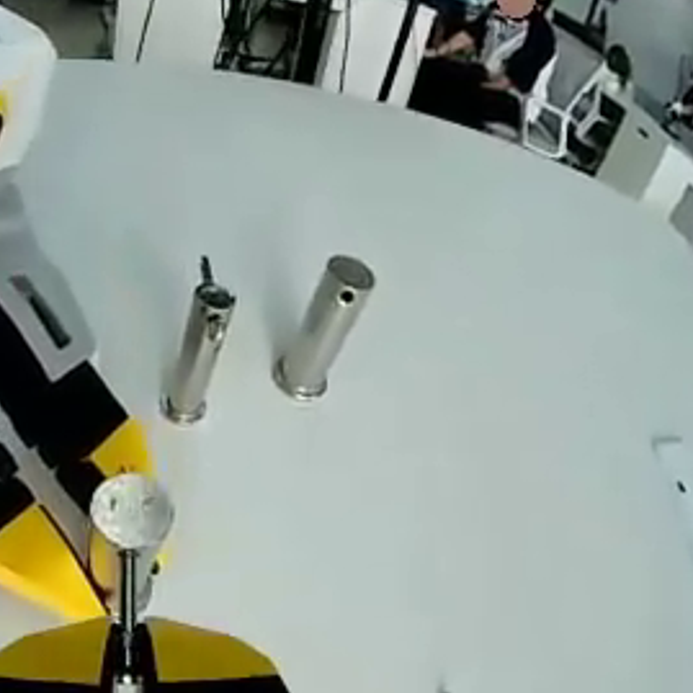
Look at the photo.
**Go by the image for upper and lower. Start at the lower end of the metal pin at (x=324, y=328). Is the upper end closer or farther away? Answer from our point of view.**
closer

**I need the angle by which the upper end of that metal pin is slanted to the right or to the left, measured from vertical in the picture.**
26° right

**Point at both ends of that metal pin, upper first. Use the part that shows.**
(x=356, y=259) and (x=289, y=396)

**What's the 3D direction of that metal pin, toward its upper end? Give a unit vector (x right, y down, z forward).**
x=0.39, y=-0.67, z=-0.64

